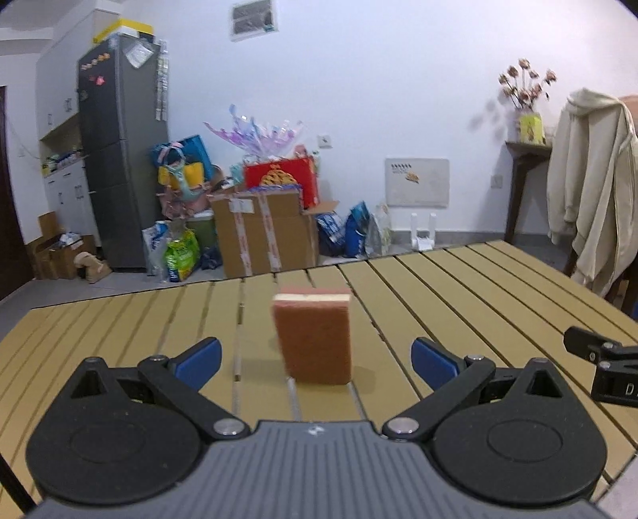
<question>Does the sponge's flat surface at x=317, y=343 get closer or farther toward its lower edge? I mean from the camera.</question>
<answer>farther</answer>
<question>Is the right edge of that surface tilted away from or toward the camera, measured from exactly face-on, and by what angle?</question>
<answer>13 degrees toward the camera</answer>
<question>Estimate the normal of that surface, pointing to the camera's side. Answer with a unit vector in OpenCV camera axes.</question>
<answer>x=-0.17, y=0.39, z=-0.91</answer>
